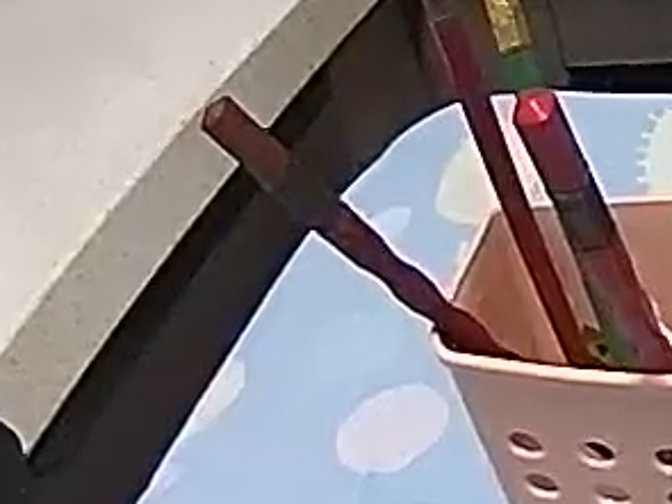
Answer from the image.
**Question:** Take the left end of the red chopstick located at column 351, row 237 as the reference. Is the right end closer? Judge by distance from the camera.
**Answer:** no

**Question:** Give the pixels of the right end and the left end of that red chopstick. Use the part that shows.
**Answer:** column 502, row 362 and column 206, row 107

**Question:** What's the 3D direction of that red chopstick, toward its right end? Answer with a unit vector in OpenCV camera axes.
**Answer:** [0.69, 0.54, 0.49]

